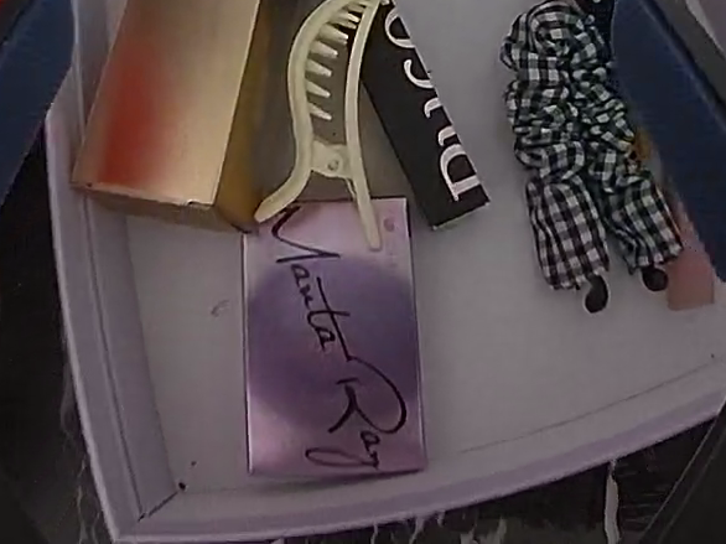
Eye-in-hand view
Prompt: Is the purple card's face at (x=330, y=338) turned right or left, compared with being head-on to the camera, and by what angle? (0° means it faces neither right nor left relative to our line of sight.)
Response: 3 degrees left

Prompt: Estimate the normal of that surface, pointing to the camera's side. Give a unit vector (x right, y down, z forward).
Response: [-0.01, -0.04, -1.00]

